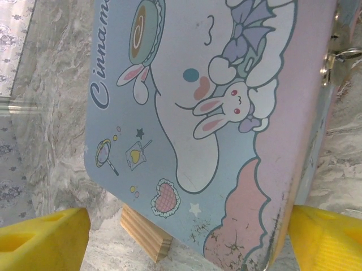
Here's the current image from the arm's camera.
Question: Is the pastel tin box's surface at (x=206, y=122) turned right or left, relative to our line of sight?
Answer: left

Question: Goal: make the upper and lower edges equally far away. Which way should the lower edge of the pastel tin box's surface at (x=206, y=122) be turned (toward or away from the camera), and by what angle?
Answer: 0°

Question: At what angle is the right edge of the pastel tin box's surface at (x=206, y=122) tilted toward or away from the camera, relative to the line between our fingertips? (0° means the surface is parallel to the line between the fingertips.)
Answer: toward the camera by 39°

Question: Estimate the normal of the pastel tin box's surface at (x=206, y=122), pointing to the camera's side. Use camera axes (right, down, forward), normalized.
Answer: x=-0.65, y=0.05, z=-0.76

